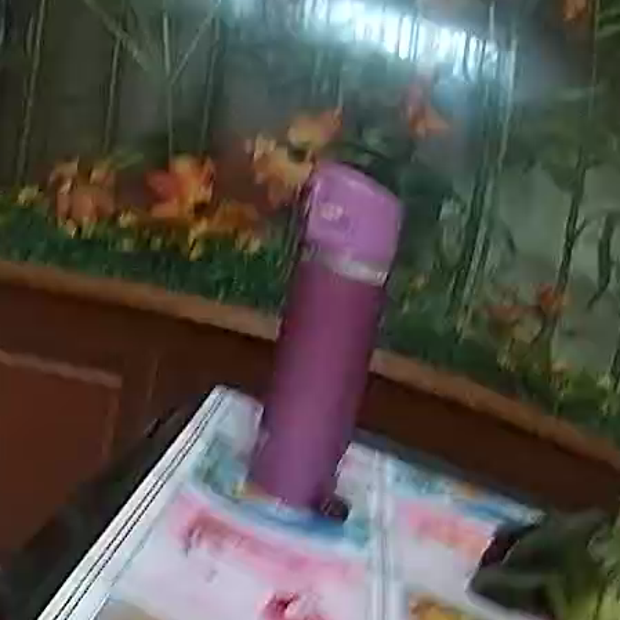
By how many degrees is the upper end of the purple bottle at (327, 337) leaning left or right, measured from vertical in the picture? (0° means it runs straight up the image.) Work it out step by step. Ends: upper (360, 170); lower (285, 504)
Result: right by 13 degrees
